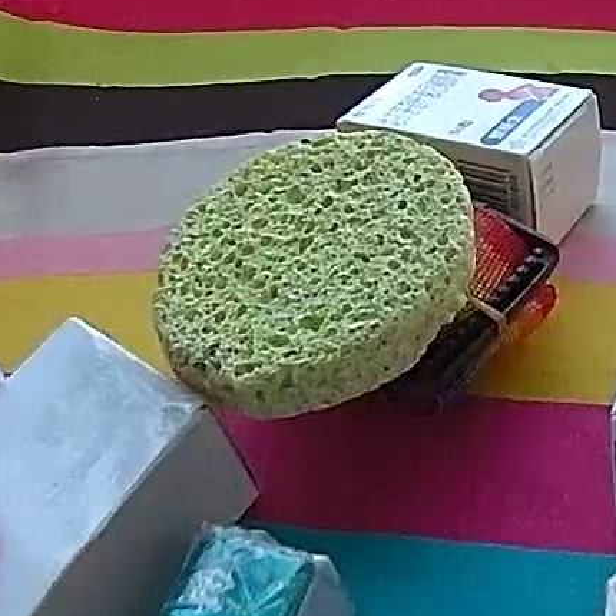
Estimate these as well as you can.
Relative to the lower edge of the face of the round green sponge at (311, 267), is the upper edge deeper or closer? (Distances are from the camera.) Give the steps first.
Normal (right, down, forward): (-0.31, -0.65, -0.70)
Result: Deeper.
